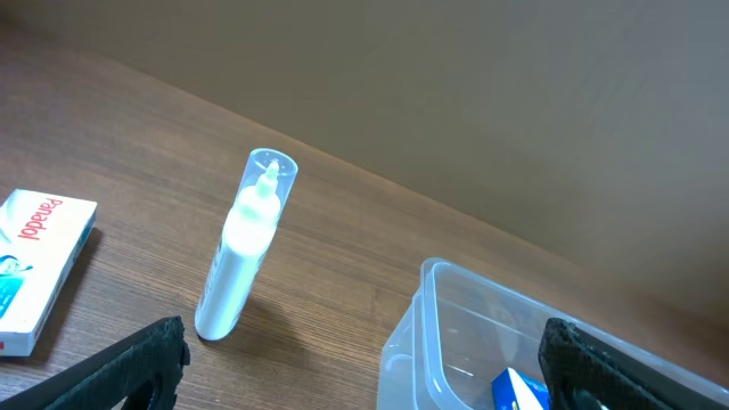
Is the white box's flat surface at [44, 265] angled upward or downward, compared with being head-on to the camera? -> Up.
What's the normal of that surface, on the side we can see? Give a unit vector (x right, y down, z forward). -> [0.50, -0.76, -0.42]
